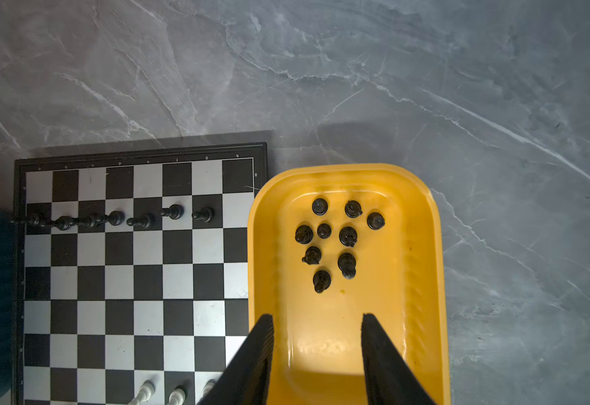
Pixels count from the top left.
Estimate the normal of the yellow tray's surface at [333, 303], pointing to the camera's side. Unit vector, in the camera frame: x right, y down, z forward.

[-0.18, -0.02, -0.98]

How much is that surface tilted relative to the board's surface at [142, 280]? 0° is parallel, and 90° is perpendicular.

1 degree.

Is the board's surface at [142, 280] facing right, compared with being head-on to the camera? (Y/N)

N

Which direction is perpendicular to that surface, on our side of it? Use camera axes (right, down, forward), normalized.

[-0.19, -0.02, -0.98]

